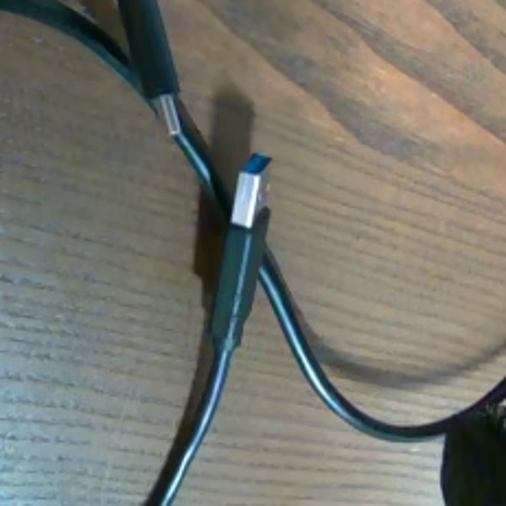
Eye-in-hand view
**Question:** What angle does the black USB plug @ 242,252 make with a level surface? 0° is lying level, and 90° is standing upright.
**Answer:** 5 deg

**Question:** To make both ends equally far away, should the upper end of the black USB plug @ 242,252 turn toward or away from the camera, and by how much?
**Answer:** turn it away from the camera by 25 deg

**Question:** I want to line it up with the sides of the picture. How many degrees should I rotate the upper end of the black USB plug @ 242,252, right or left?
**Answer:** turn it left by 10 deg

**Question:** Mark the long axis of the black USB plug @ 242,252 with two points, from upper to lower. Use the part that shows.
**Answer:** 259,154 and 225,350

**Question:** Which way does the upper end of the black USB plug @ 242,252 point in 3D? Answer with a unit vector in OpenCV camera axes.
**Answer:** [0.16, -0.89, -0.42]

